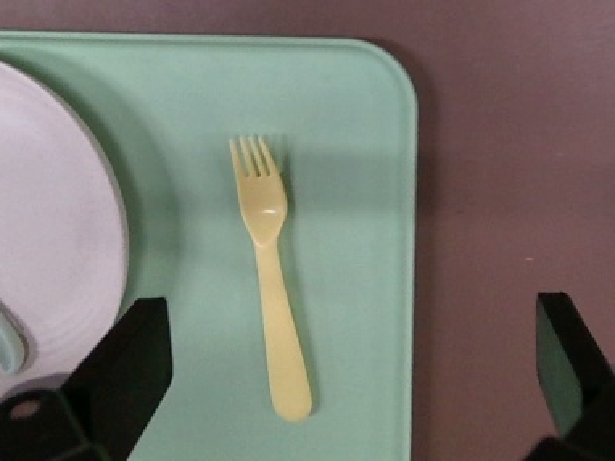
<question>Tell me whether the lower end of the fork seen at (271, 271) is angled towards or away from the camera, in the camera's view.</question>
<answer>Away from the camera.</answer>
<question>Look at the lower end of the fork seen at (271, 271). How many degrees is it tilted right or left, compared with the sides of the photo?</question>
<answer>Right by 8°.</answer>
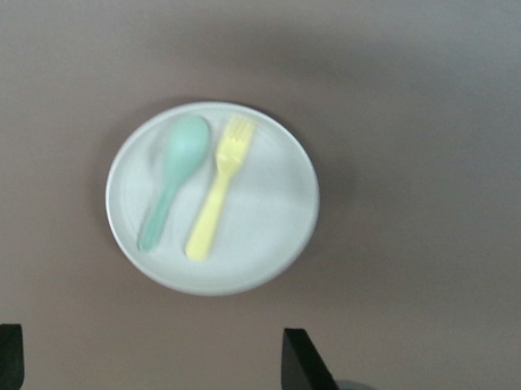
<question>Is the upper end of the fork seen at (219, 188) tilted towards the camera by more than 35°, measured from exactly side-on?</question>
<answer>Nope.</answer>
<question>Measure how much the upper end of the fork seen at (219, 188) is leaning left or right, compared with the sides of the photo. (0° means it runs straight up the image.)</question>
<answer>Right by 19°.</answer>
